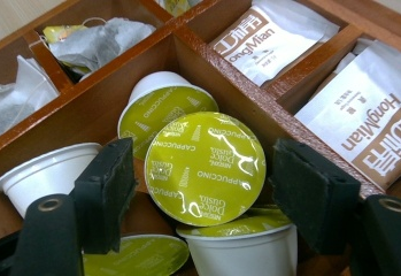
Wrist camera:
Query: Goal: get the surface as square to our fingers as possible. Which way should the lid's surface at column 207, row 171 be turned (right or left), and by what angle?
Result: Turn it 15° right
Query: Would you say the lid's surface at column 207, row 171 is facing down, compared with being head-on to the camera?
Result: No
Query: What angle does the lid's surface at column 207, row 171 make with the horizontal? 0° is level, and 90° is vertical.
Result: 8°
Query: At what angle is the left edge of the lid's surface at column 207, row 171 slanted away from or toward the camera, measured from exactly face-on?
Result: 5° away from the camera
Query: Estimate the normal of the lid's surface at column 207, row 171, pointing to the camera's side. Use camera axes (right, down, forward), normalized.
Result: x=-0.12, y=-0.39, z=-0.92
